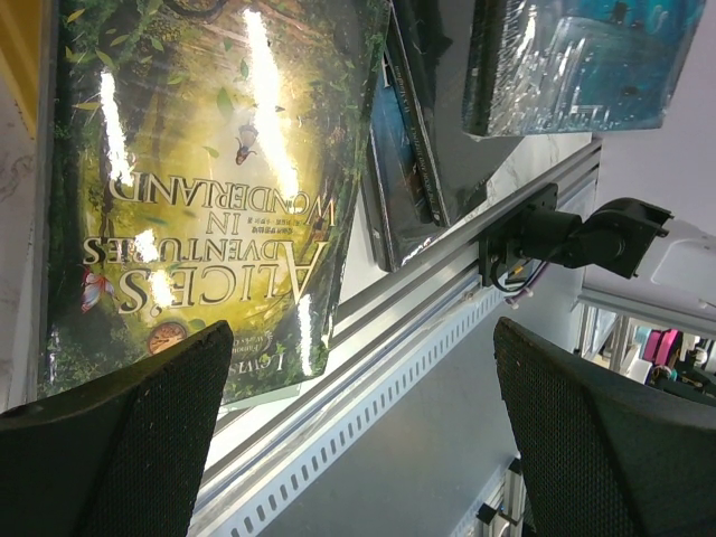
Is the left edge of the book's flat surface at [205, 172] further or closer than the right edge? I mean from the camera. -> closer
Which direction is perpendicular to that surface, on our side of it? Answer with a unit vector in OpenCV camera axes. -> x=0.73, y=0.27, z=-0.63
